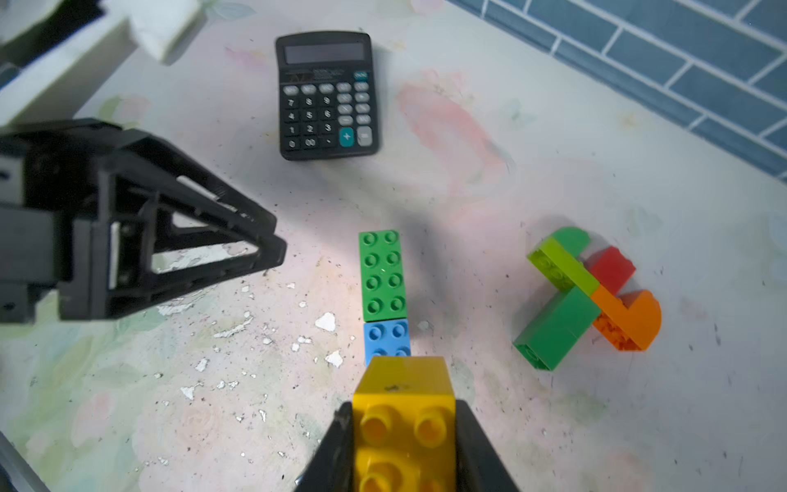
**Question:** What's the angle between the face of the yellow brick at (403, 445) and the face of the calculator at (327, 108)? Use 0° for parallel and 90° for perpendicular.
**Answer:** 6 degrees

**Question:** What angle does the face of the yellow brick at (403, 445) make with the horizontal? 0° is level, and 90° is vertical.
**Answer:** 10 degrees

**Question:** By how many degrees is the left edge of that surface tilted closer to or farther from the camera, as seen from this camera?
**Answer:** 1 degree farther

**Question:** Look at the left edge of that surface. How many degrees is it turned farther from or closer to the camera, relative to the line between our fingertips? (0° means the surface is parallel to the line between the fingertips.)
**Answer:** 2 degrees farther

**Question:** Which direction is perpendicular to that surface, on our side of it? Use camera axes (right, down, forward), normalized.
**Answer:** [-0.05, -0.19, -0.98]

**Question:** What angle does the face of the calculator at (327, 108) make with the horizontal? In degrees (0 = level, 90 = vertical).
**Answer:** 9 degrees

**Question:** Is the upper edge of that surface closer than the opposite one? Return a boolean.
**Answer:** False

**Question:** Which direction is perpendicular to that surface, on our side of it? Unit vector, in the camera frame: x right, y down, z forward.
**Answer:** [0.06, -0.19, -0.98]

